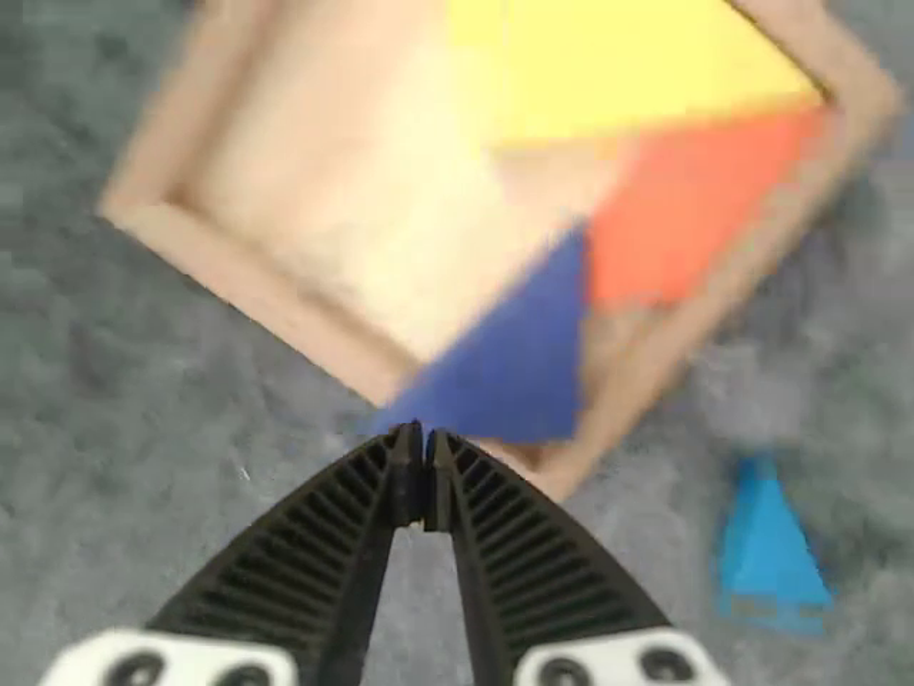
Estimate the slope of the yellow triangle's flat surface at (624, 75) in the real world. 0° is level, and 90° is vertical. 1 degree.
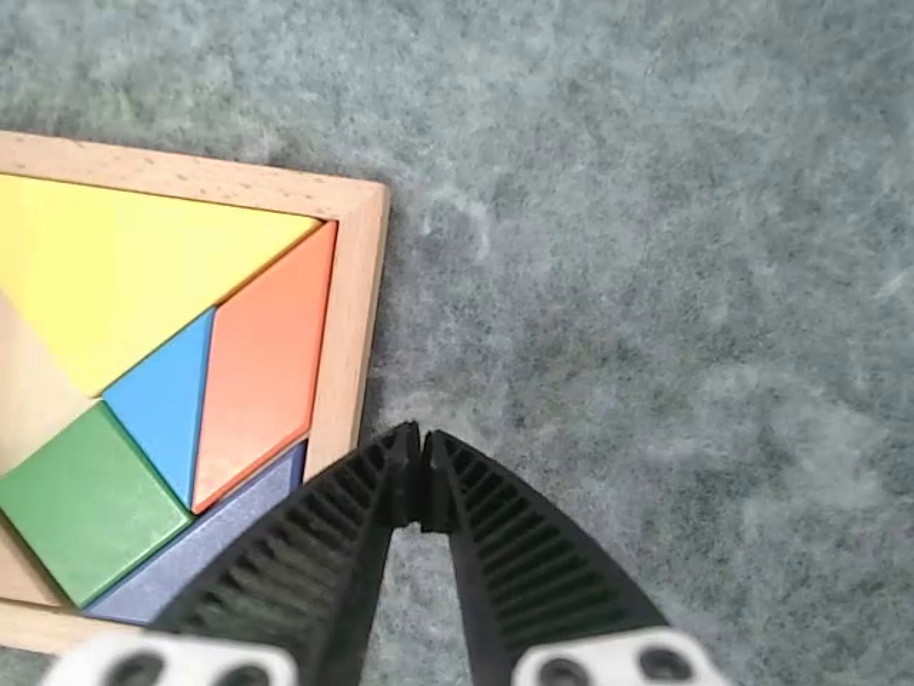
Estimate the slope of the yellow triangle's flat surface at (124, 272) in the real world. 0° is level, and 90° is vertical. 1 degree.
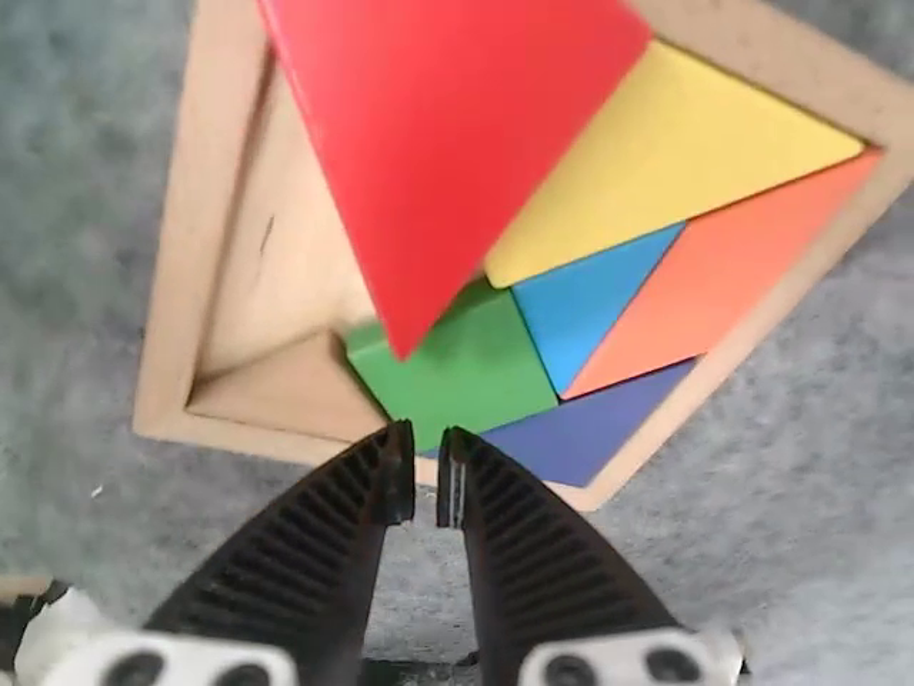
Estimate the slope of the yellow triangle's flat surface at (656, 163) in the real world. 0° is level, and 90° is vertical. 1 degree.
